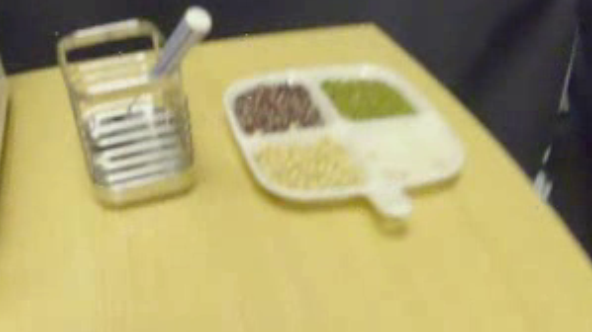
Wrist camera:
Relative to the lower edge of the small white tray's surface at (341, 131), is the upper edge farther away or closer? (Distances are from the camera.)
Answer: Farther away.
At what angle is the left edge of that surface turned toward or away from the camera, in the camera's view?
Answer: 0 degrees.
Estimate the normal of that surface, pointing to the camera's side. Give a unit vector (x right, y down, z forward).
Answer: x=-0.04, y=-0.76, z=-0.64
